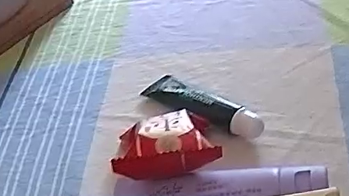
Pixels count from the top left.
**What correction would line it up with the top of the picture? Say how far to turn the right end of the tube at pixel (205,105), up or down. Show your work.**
Ends: right (263,130); left (146,81)
Result: Turn it 23 degrees up

